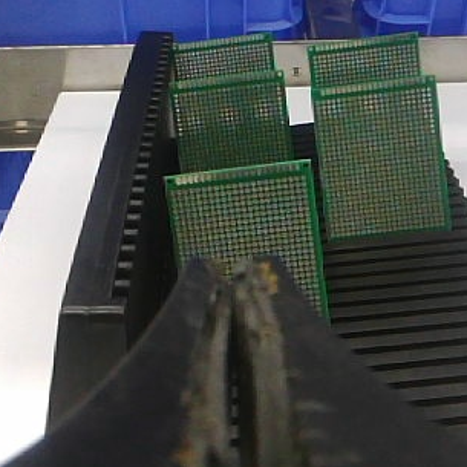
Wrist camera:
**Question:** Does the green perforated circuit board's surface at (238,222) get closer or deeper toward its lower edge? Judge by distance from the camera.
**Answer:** deeper

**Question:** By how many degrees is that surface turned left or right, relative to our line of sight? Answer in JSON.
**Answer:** {"direction": "right", "degrees": 1}

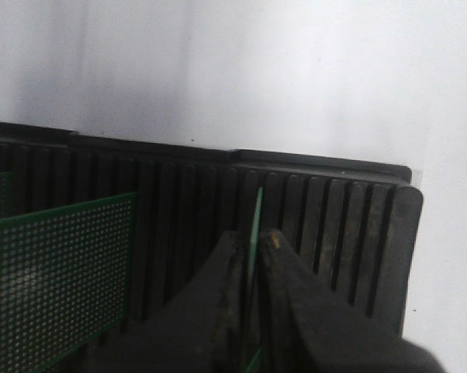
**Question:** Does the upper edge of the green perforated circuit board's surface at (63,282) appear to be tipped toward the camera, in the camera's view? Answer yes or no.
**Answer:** yes

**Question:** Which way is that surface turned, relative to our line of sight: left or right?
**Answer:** right

